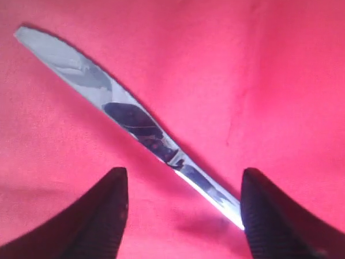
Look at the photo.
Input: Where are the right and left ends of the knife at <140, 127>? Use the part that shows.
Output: <247, 224> and <25, 22>
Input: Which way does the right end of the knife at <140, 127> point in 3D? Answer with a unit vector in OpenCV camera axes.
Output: x=0.73, y=0.67, z=0.09
